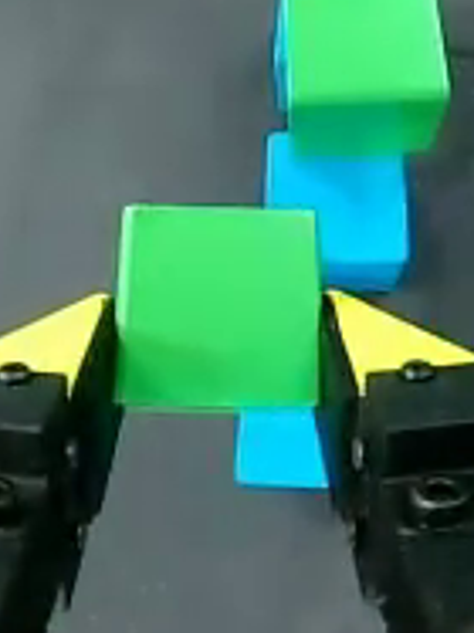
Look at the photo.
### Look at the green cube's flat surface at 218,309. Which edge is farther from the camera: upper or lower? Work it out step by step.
Normal (right, down, forward): [0.02, -0.13, -0.99]
Result: The upper edge.

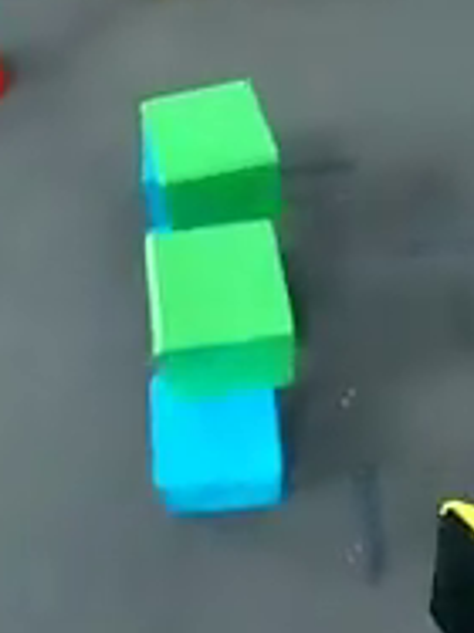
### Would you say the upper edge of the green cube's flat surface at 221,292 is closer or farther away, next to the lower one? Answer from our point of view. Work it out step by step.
Normal (right, down, forward): [-0.04, -0.46, -0.89]
Result: Farther away.

